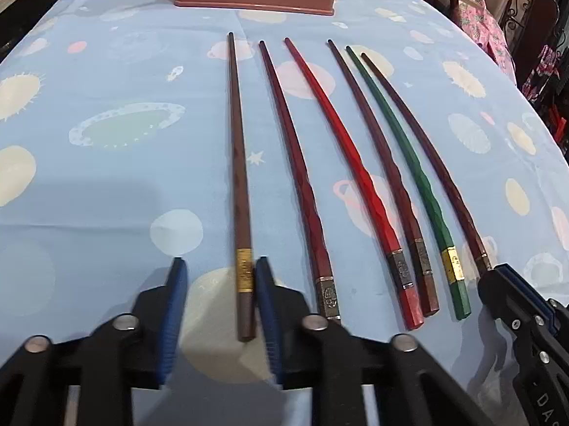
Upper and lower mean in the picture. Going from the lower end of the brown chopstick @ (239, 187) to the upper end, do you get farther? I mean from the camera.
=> yes
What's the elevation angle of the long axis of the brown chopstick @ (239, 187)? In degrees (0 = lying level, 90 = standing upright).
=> 0°
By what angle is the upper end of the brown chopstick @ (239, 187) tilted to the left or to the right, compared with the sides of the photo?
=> left by 3°
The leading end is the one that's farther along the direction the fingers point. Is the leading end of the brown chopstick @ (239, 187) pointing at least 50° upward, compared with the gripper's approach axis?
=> no
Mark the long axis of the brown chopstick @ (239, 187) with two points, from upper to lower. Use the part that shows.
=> (229, 33) and (246, 342)
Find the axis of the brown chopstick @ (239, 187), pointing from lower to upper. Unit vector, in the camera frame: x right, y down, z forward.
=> x=-0.12, y=-0.87, z=0.48
